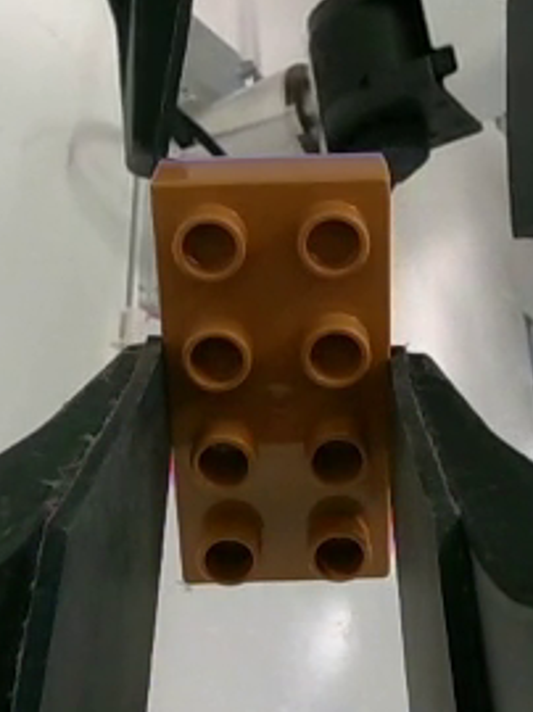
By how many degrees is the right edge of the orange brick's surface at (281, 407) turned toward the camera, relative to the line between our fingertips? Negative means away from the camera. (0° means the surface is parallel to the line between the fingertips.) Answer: -2
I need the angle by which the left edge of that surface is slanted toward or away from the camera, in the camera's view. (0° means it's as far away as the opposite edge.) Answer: 0 degrees
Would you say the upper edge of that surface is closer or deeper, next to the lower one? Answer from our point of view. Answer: closer
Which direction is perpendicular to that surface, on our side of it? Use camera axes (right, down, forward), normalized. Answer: [-0.01, 0.43, -0.90]
